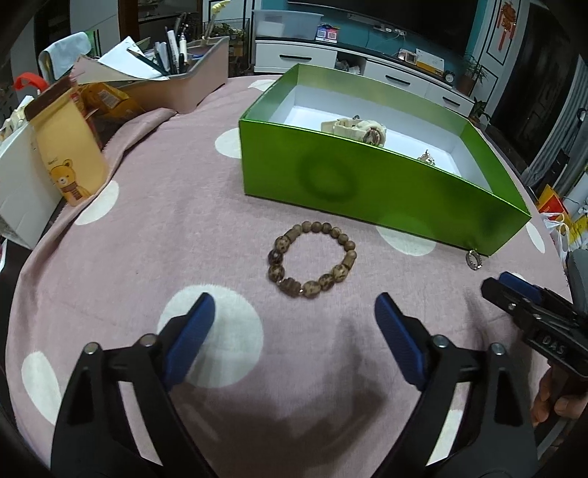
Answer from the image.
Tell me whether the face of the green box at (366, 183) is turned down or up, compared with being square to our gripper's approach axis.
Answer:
Down.
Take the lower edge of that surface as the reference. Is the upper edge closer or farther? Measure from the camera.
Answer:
Closer.
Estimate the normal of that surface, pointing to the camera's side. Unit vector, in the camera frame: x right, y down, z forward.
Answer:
[-0.20, 0.82, -0.54]
